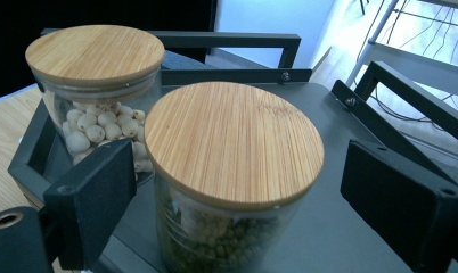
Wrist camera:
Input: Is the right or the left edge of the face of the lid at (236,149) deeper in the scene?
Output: Right
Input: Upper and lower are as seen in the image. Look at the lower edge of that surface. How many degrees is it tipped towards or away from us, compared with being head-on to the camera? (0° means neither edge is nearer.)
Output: Towards by 45°
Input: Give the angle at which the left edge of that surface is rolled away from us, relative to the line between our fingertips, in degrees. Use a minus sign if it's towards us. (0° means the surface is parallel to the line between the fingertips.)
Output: -6
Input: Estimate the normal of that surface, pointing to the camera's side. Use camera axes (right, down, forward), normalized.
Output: (0.16, -0.73, -0.66)
